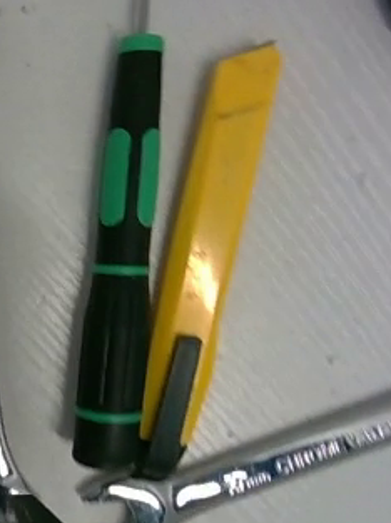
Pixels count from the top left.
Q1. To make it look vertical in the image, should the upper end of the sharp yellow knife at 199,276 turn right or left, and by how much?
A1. Turn it 13 degrees left.

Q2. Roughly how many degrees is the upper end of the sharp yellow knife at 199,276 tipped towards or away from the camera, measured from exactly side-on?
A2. 3 degrees towards the camera.

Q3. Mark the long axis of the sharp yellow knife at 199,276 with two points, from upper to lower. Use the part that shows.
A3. 251,43 and 153,477

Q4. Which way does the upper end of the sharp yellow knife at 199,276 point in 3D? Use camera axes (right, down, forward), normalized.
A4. x=0.18, y=-0.98, z=-0.03

